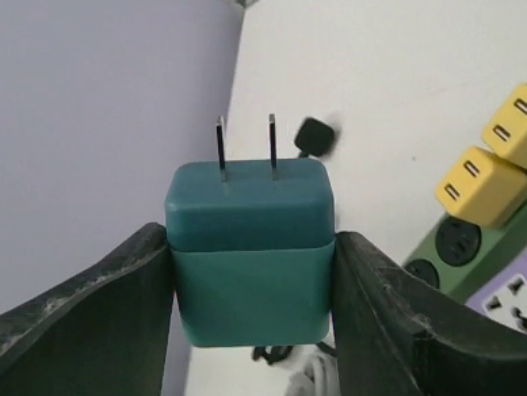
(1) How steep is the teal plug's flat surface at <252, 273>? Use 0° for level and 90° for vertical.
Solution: 68 degrees.
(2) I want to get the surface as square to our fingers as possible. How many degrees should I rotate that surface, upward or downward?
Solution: Turn it downward by 25 degrees.
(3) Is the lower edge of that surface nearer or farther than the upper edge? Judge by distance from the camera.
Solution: Farther.
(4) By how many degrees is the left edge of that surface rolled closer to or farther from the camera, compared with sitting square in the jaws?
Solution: Farther from the camera by 2 degrees.
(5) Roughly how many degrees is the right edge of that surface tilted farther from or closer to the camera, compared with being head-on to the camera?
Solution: Closer to the camera by 3 degrees.
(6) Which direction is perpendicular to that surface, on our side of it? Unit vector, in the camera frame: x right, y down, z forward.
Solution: (-0.03, 0.45, -0.89)
